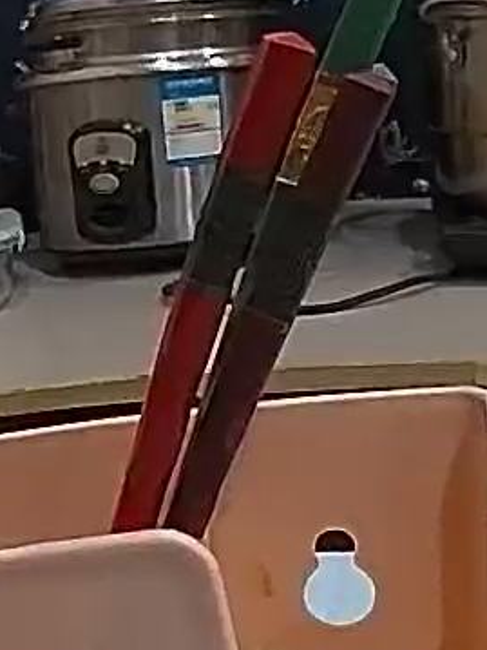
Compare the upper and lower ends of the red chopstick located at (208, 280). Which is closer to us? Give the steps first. Ends: upper (298, 33); lower (130, 534)
Axis, lower to upper (right, down, forward): [0.29, -0.90, -0.31]
Result: upper
